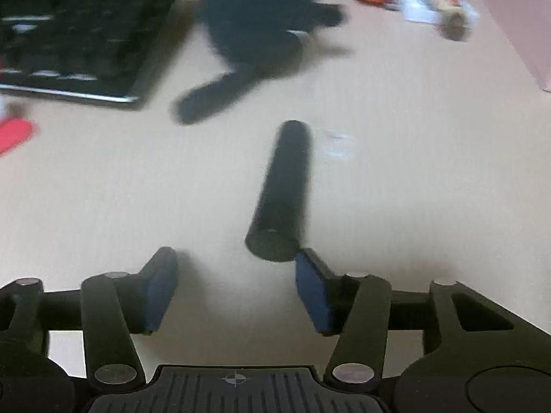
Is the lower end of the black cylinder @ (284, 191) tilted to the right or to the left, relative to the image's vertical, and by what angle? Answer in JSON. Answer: {"direction": "left", "degrees": 13}
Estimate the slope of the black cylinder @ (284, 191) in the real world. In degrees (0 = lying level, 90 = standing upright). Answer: 6°.
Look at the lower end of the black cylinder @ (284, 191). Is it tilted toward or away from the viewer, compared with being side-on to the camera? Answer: Toward.
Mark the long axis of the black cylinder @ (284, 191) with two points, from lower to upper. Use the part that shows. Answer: (267, 260) and (299, 121)
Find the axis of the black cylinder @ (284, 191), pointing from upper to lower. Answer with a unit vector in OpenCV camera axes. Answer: (-0.18, 0.73, -0.66)
